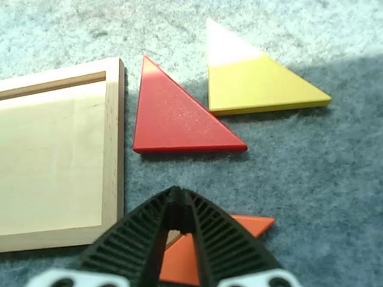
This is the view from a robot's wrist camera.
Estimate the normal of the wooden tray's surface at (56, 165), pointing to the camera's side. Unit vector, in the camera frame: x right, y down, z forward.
x=-0.23, y=-0.32, z=-0.92
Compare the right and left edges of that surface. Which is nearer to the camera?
Right.
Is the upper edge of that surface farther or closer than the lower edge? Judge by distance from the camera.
Farther.
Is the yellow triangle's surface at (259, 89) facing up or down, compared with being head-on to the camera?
Up.
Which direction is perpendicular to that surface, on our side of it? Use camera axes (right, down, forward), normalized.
x=-0.24, y=-0.35, z=-0.91
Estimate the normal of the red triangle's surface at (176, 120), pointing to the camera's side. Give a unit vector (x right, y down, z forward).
x=-0.23, y=-0.31, z=-0.92
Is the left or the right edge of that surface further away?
Left.
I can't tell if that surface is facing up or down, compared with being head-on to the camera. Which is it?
Up.
